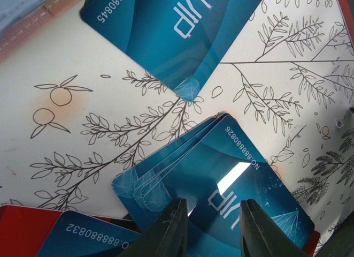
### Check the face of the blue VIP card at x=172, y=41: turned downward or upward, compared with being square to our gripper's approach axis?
up

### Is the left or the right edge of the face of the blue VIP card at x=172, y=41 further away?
right

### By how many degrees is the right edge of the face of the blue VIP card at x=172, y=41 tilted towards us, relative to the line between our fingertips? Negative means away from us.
-27

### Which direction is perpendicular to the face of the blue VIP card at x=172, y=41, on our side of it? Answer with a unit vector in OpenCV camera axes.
(0.30, 0.07, -0.95)

